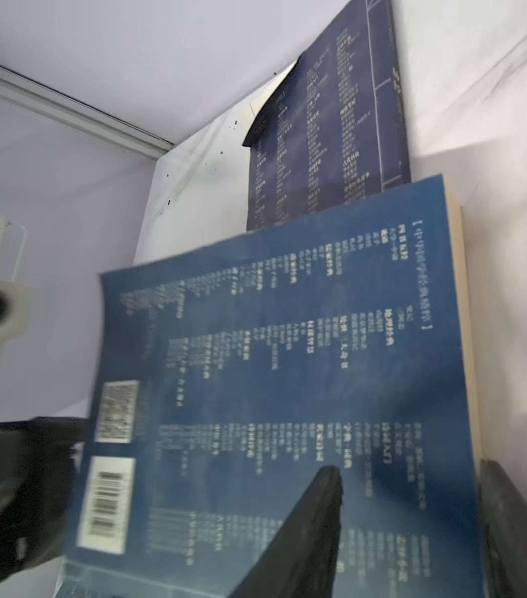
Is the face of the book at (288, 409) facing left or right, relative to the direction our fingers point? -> Left
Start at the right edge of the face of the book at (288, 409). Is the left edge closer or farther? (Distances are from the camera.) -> Farther
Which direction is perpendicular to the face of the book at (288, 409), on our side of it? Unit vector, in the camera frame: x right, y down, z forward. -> (-0.71, -0.18, -0.68)
